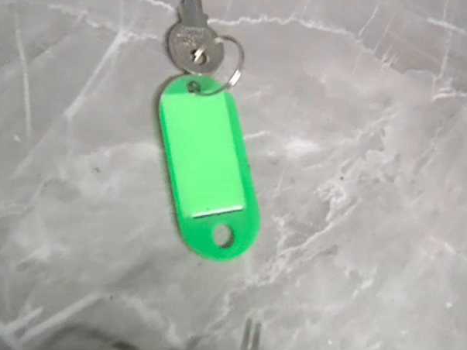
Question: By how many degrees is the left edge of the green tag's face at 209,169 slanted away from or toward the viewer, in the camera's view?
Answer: Toward by 16 degrees

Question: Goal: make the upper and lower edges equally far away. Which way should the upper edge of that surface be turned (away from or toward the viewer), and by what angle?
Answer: Turn it toward the viewer by 17 degrees

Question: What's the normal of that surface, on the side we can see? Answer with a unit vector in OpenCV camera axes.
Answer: [0.31, -0.27, -0.91]

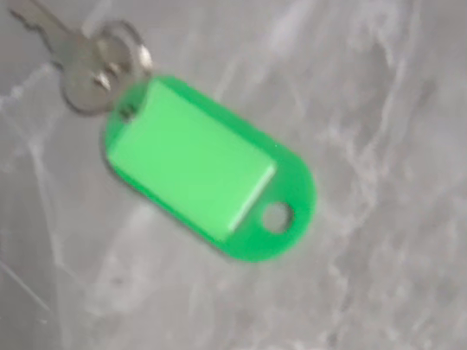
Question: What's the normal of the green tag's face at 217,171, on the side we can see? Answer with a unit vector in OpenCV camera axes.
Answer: [-0.15, -0.25, -0.96]

